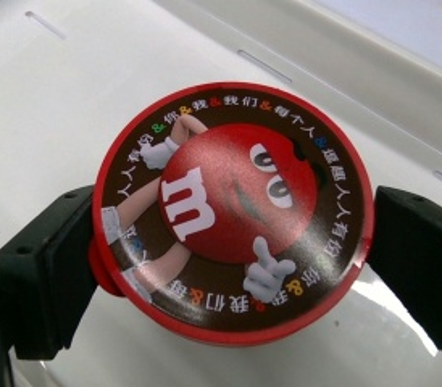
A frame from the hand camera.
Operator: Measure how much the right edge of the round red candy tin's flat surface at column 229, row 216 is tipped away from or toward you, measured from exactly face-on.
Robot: 3 degrees away from me
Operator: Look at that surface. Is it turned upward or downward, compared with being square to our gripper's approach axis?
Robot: Upward
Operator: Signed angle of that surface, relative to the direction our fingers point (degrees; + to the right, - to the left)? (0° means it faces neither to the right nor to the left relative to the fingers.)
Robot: -2
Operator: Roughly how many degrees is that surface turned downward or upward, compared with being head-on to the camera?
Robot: 17 degrees upward
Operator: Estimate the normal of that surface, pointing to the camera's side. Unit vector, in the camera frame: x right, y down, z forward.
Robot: [0.02, -0.36, -0.93]
